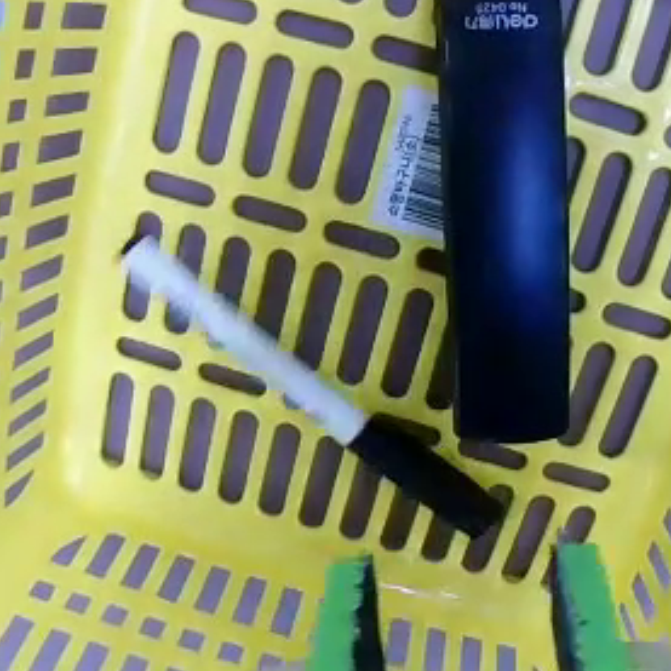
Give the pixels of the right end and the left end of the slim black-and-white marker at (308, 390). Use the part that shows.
(492, 528) and (127, 249)

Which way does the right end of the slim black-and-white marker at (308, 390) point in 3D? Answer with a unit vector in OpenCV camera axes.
(0.79, 0.61, -0.02)

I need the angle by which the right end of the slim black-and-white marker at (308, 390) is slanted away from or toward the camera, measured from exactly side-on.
0°

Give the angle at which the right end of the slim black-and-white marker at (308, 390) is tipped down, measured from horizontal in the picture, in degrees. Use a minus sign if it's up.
38

